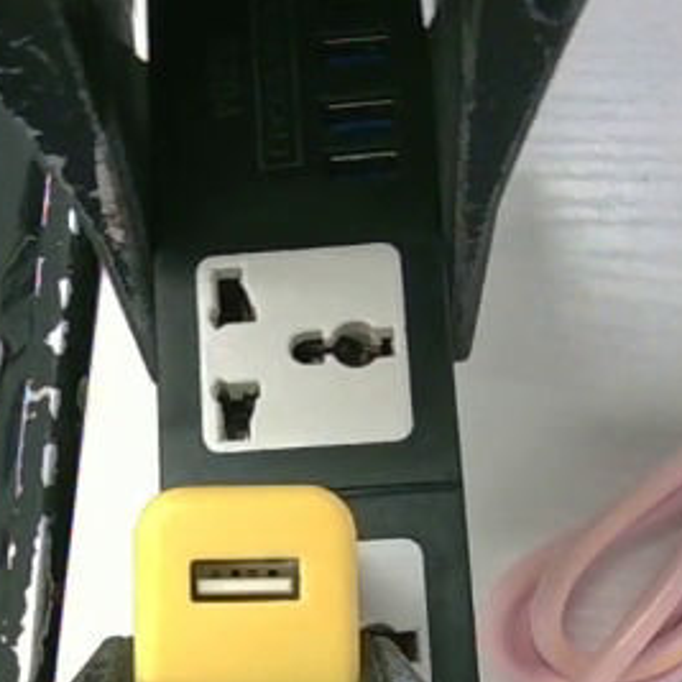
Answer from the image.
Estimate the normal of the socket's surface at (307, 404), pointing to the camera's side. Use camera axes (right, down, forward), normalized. x=-0.02, y=-0.34, z=-0.94
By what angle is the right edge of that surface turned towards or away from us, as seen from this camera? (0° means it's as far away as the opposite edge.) towards by 3 deg
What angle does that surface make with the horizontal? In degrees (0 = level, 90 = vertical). 13 deg
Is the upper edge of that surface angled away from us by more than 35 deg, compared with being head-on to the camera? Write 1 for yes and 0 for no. 0
